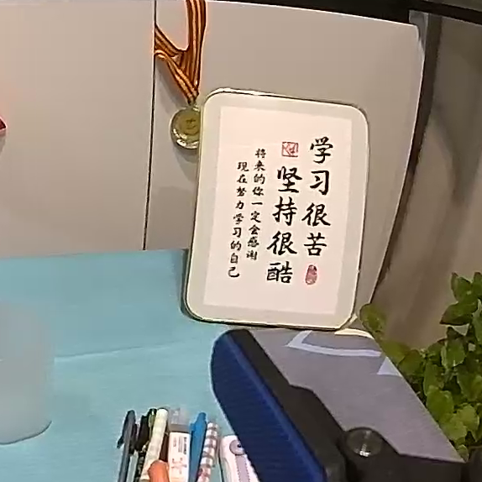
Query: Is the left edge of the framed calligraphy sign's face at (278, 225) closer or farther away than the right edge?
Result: Closer.
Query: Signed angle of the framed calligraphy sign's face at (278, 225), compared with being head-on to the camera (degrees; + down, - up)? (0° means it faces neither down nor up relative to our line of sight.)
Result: 2
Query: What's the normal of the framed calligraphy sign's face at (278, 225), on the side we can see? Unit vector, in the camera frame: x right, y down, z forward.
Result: [0.14, 0.06, -0.99]
